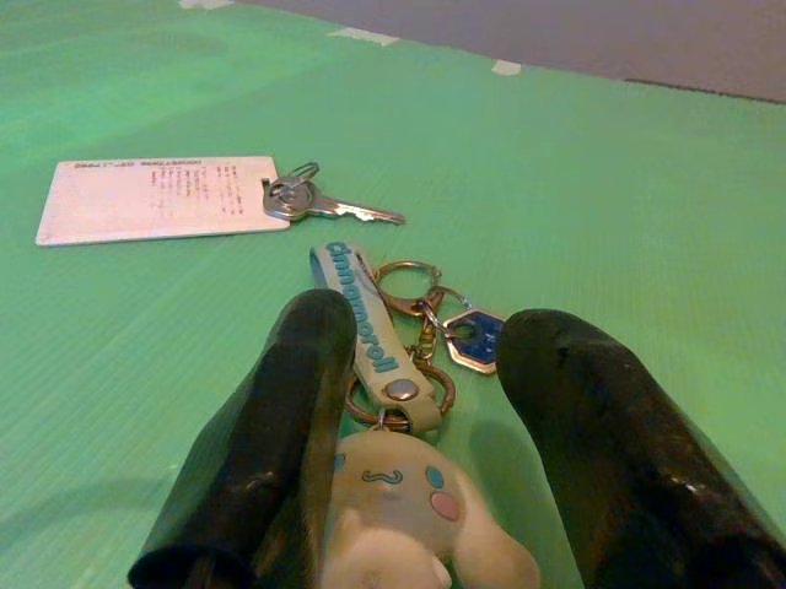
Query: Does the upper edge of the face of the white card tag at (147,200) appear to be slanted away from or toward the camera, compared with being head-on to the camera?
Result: away from the camera
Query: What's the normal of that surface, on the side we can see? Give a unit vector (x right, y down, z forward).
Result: x=0.09, y=-0.74, z=-0.67
